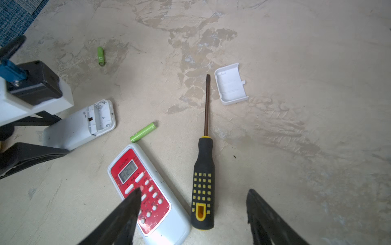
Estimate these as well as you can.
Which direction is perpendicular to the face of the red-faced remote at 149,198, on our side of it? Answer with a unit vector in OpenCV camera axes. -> x=-0.21, y=-0.29, z=-0.93
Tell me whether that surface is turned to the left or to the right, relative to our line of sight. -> to the left
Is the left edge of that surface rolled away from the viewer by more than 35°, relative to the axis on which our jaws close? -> no
